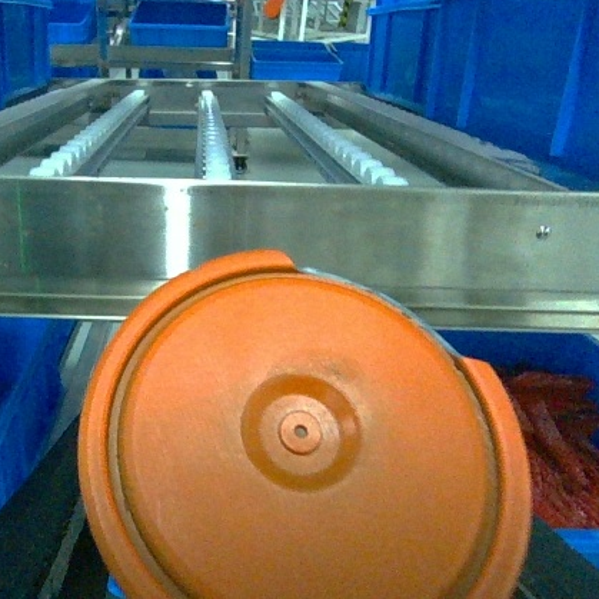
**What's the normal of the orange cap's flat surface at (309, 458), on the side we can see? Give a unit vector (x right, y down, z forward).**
(0.21, -0.14, -0.97)

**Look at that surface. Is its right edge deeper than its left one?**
Yep

